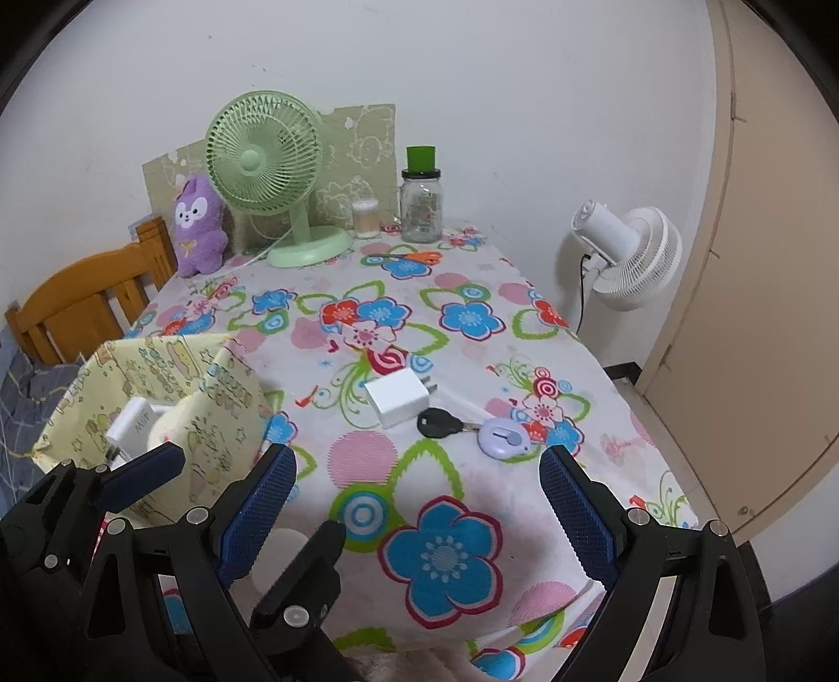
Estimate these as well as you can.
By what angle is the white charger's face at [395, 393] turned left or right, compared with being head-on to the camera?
4° left
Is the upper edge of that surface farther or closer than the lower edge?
farther
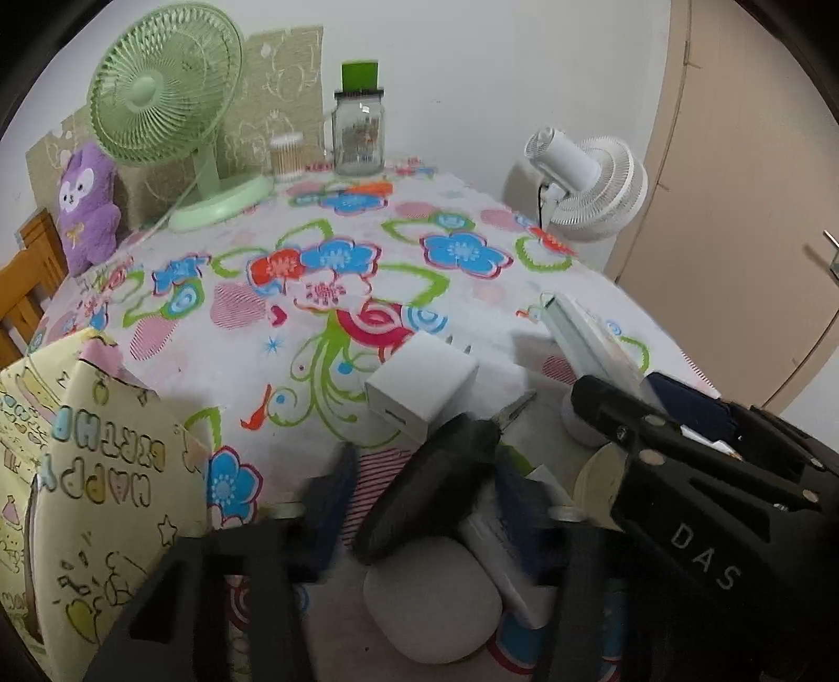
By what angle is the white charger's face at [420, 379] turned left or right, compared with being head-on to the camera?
5° right
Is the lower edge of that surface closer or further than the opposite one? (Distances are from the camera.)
closer
